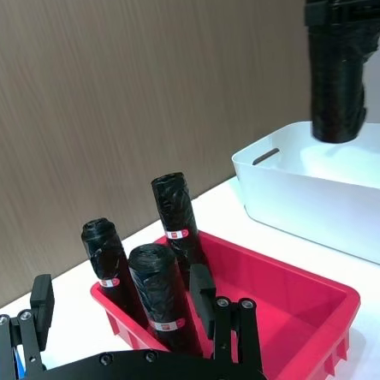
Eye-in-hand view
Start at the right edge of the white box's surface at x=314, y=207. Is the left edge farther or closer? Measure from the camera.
farther

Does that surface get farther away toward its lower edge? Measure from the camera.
yes

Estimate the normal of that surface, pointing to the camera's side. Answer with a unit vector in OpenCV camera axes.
[-0.73, 0.48, -0.48]

